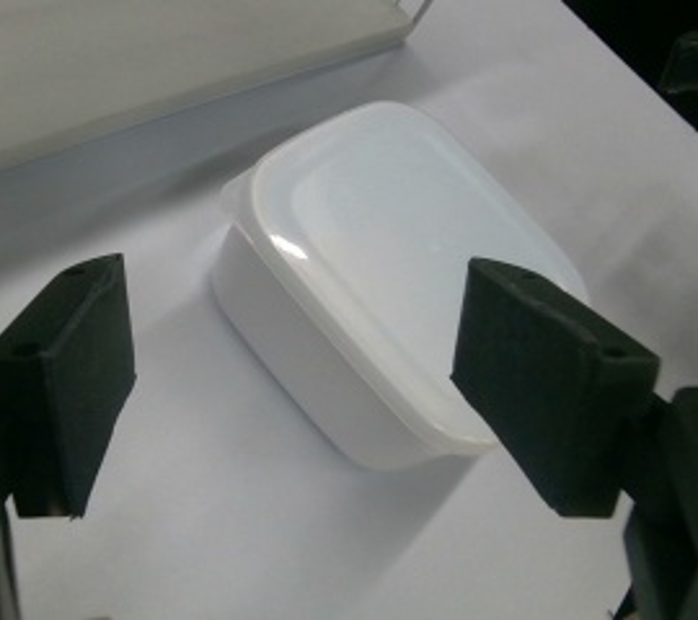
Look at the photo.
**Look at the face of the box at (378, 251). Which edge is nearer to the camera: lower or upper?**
lower

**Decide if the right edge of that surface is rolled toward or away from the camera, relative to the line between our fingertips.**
away

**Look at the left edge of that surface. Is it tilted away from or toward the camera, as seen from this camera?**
toward

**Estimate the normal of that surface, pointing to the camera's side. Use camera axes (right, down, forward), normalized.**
[0.47, -0.44, -0.77]

